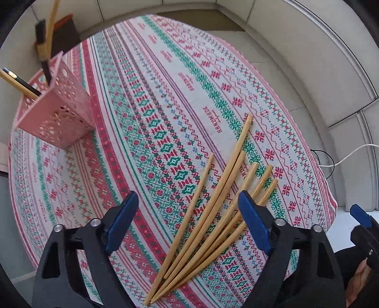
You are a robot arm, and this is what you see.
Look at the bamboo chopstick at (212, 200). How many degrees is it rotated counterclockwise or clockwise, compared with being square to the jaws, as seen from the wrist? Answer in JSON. {"direction": "CW", "degrees": 31}
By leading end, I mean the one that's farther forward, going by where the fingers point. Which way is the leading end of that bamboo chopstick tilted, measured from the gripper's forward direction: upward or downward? Up.
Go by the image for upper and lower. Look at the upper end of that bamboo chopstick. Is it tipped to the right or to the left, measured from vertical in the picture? Right.
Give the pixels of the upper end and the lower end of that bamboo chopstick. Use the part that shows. (251, 114) and (164, 278)
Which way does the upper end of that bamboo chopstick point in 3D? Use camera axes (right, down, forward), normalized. x=0.47, y=-0.85, z=0.21
